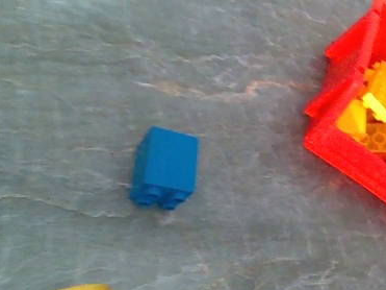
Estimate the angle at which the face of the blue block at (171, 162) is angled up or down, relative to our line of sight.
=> Up by 23°
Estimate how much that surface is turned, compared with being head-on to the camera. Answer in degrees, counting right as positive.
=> 22
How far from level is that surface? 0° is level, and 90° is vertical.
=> 0°
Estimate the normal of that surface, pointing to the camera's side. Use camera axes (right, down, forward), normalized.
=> (0.39, -0.40, -0.83)
